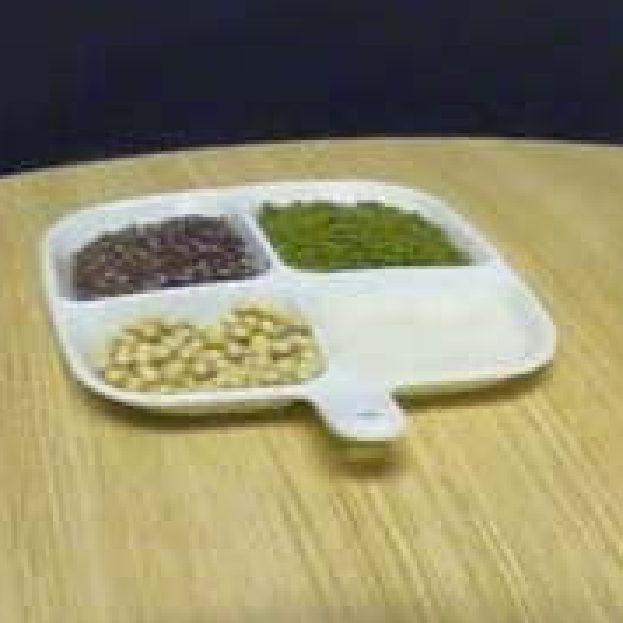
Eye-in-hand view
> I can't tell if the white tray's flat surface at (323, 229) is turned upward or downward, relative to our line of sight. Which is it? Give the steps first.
Normal (right, down, forward): [-0.06, -0.84, -0.54]
Result: up
